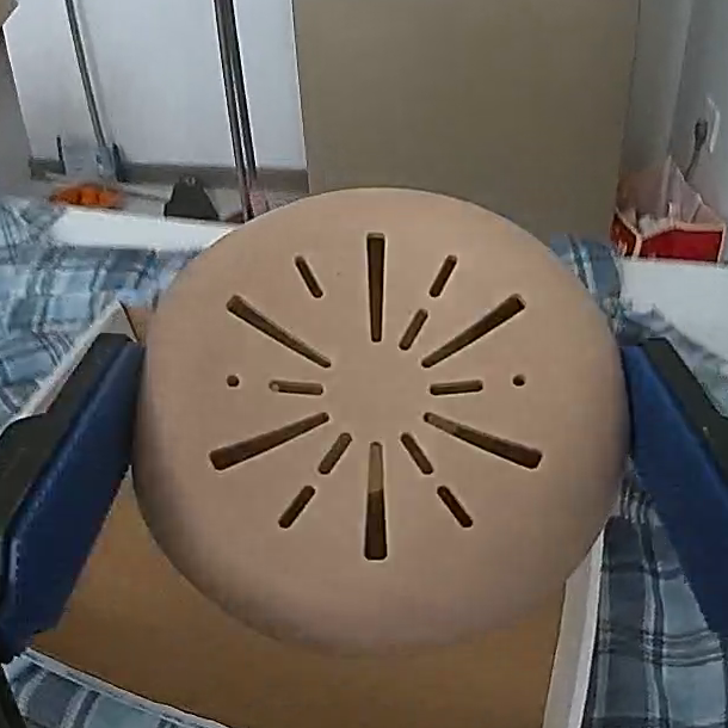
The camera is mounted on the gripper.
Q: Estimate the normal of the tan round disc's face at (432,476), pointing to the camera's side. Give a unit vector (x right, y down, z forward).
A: [-0.06, -0.42, -0.91]
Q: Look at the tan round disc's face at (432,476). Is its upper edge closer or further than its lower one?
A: further
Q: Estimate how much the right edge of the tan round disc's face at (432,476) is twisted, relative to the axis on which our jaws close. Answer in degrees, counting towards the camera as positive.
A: 3
